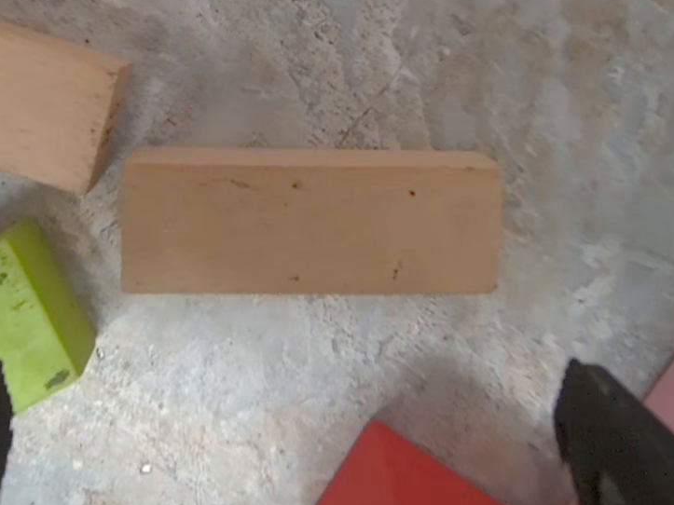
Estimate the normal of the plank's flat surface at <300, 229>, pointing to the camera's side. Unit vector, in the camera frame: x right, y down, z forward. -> [0.14, 0.34, -0.93]
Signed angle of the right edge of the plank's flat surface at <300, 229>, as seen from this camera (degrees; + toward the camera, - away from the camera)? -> -5
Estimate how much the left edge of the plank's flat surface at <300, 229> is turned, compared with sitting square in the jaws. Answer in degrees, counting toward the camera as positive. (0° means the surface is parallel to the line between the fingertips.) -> 3
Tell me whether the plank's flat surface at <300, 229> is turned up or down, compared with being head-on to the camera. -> Down
